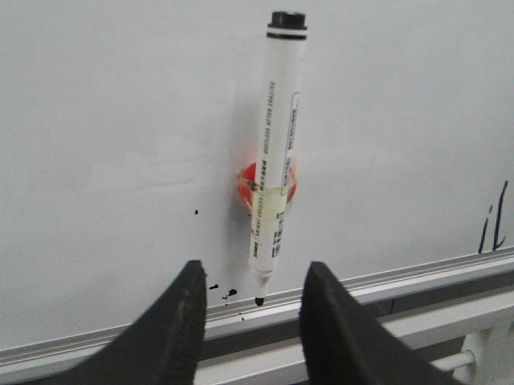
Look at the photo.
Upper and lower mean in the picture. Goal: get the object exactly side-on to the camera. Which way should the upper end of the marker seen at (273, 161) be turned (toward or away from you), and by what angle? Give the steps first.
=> Ends: upper (288, 12); lower (258, 305)
Axis, lower to upper (right, down, forward): [0.08, -0.89, -0.44]
Result: turn it 25 degrees away from me
